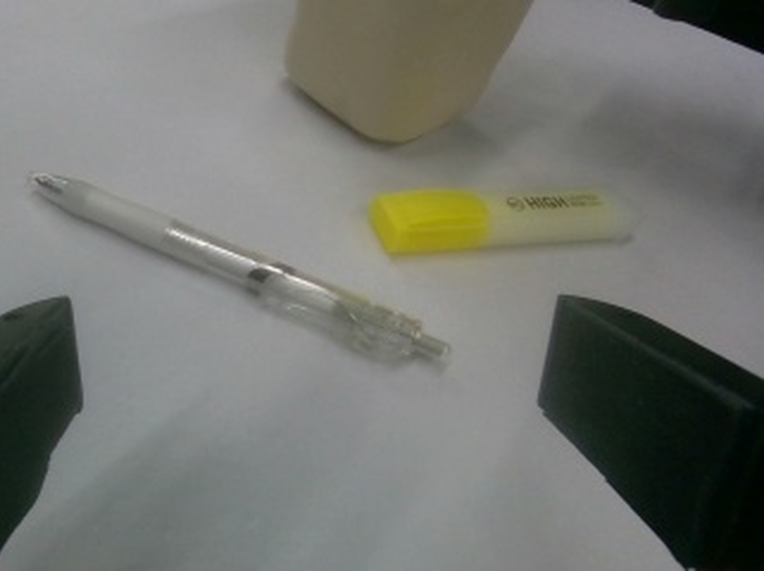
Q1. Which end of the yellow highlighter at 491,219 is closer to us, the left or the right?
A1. left

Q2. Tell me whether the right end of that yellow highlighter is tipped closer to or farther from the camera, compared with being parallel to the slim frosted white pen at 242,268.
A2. farther

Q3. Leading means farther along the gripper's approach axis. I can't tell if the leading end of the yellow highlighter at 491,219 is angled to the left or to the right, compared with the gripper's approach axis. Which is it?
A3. right

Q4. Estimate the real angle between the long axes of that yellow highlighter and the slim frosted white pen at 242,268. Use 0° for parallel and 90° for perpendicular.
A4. 35°

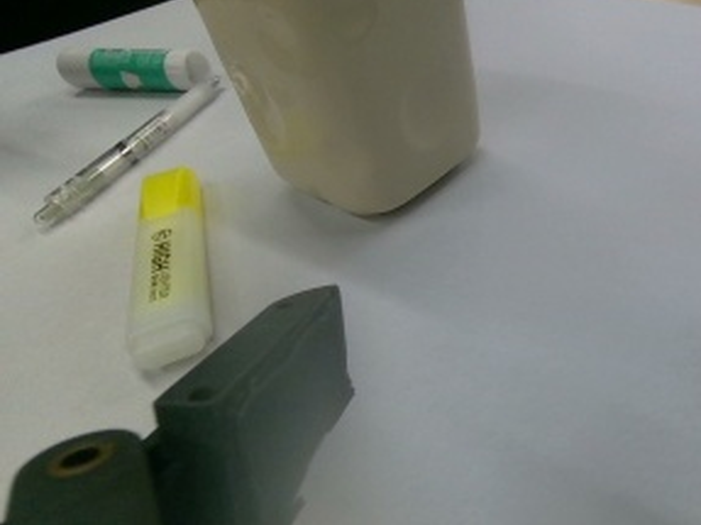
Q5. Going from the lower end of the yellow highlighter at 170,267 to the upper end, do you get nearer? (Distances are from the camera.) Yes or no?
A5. no

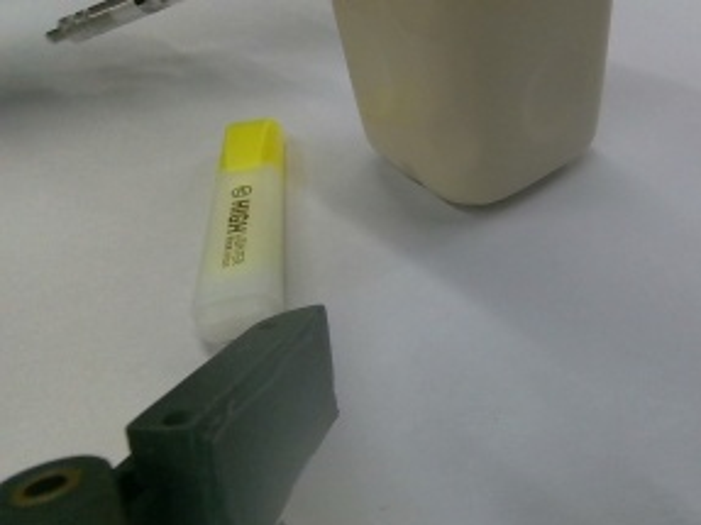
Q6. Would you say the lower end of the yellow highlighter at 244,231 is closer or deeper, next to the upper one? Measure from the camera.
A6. closer

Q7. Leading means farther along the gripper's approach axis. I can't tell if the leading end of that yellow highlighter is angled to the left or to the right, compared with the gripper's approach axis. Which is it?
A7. left

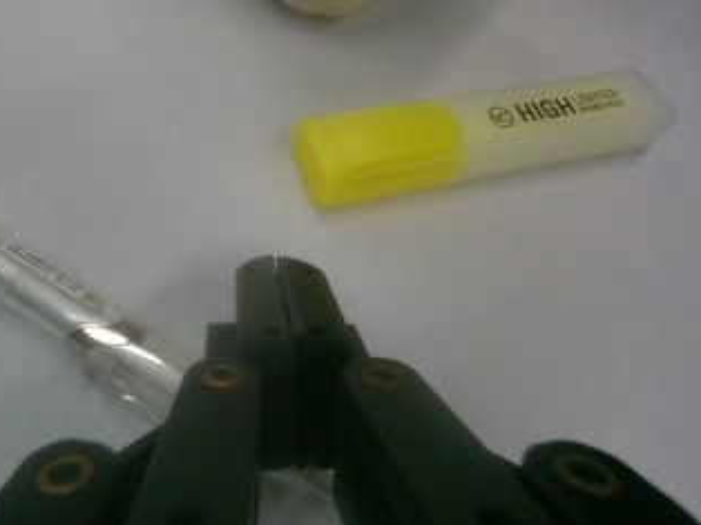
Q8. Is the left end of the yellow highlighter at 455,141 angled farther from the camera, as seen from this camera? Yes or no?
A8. no

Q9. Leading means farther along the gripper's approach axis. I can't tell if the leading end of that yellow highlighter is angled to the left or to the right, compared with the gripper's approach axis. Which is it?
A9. right

